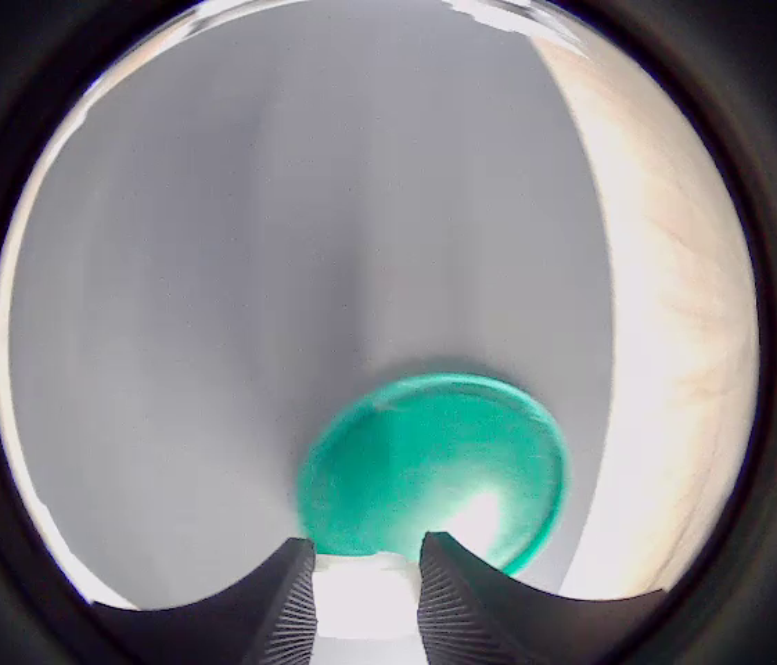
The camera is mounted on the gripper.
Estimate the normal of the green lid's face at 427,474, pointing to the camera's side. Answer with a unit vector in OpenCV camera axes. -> [0.01, -0.02, -1.00]
